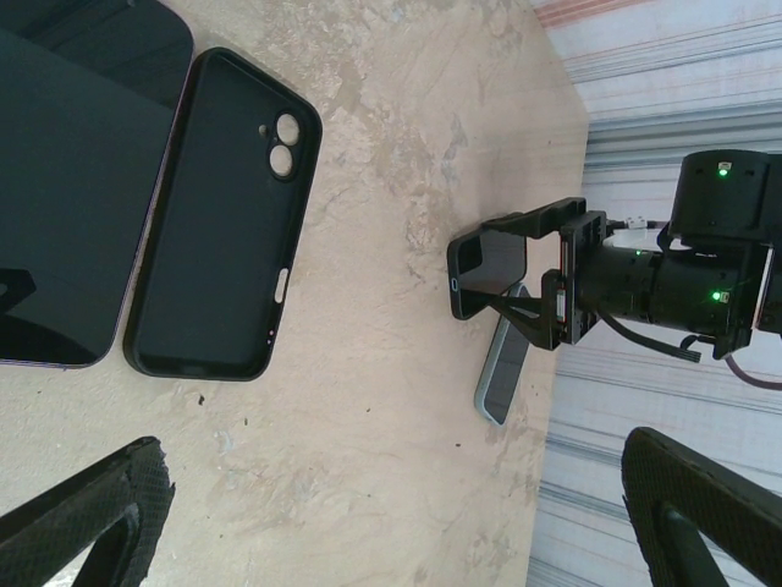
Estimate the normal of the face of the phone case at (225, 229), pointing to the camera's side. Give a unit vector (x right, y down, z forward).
x=0.82, y=0.10, z=-0.56

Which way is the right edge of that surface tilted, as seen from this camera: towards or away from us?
Away.

